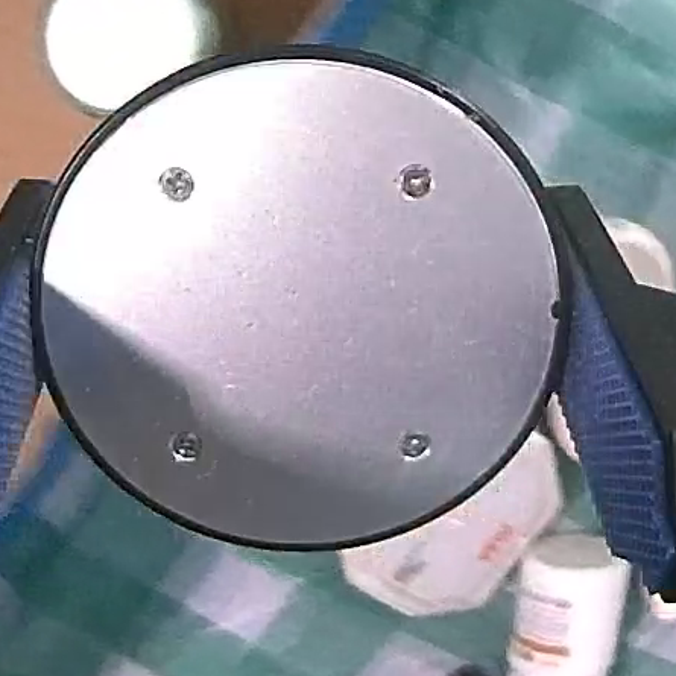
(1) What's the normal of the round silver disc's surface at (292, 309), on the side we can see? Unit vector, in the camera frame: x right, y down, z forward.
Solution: x=0.03, y=0.29, z=-0.96
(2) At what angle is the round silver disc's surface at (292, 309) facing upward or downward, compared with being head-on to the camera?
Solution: Down by 15 deg
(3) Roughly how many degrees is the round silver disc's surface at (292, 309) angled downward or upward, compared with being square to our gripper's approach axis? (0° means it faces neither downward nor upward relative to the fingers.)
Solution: Up by 21 deg
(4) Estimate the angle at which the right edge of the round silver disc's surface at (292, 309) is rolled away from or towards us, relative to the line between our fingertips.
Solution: Towards by 1 deg
